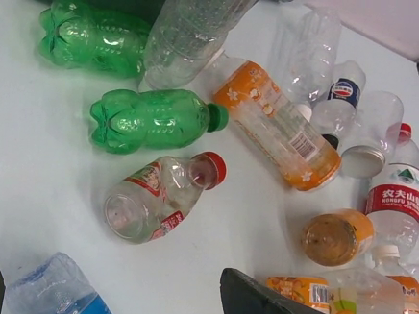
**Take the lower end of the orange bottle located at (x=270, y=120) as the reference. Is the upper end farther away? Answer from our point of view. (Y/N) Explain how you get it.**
Ends: upper (x=216, y=59); lower (x=326, y=183)
Axis, lower to upper (right, down, forward): [-0.67, -0.72, -0.19]
Result: N

